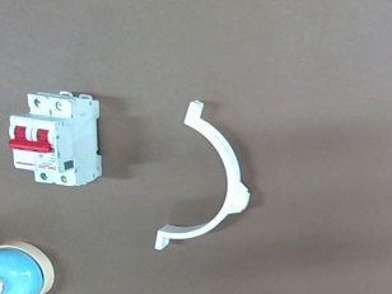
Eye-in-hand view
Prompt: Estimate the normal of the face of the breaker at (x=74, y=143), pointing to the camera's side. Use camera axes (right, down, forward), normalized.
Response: (0.91, 0.11, -0.40)

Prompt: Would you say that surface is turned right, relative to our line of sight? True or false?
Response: true

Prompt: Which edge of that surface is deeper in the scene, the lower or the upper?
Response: the lower edge

